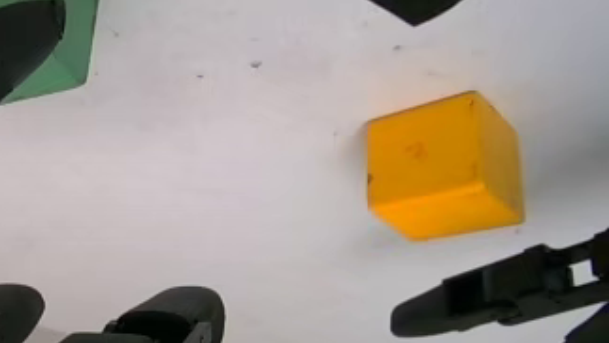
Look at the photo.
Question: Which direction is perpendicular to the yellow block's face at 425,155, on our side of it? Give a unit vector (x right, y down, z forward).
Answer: [-0.60, -0.35, -0.72]

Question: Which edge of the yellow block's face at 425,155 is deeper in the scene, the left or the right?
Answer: The left edge.

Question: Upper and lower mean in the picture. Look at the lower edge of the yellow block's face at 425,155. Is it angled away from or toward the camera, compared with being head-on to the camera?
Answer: Toward the camera.

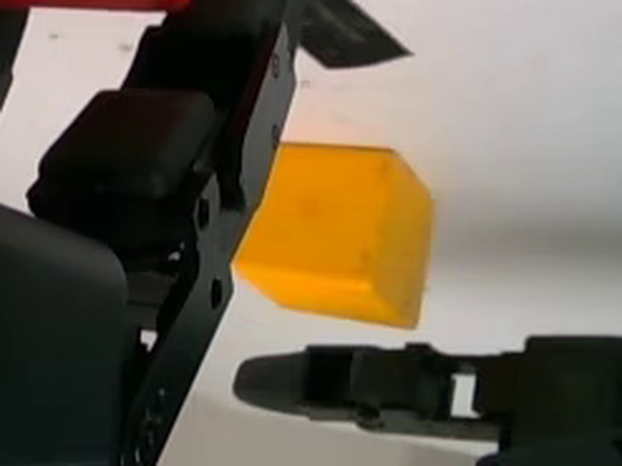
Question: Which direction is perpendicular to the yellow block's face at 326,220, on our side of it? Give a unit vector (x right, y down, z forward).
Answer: [-0.47, -0.33, -0.82]

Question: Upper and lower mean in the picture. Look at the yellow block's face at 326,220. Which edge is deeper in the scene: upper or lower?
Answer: The upper edge.

